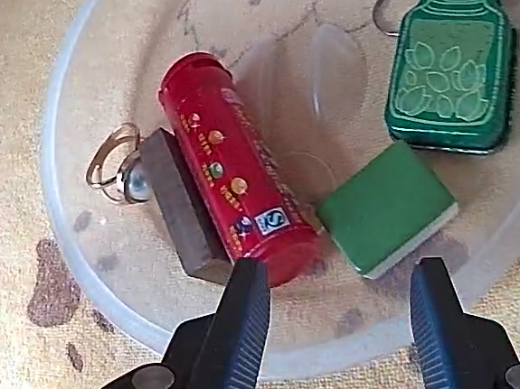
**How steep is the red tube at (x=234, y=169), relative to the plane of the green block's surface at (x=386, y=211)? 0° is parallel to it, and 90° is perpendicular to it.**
5°

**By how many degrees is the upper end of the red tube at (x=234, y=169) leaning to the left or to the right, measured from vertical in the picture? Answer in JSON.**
{"direction": "left", "degrees": 24}

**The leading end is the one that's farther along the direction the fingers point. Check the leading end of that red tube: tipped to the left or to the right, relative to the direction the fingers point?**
left

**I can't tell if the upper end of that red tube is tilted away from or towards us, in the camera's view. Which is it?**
away

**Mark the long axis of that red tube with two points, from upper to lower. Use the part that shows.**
(x=186, y=55) and (x=285, y=281)

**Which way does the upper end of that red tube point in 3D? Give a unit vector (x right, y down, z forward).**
(-0.37, -0.80, 0.48)

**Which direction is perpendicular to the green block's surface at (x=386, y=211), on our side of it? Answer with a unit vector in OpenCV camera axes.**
(-0.42, -0.23, -0.88)

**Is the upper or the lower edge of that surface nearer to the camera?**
the lower edge

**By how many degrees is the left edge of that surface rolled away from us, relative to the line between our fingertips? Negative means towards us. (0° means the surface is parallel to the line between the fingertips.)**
17

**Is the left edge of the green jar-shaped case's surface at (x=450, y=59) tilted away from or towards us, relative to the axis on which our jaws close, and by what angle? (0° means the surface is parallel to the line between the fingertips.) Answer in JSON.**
{"direction": "away", "degrees": 21}

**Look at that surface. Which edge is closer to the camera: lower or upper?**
the lower edge

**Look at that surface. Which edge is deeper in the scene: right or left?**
the left edge

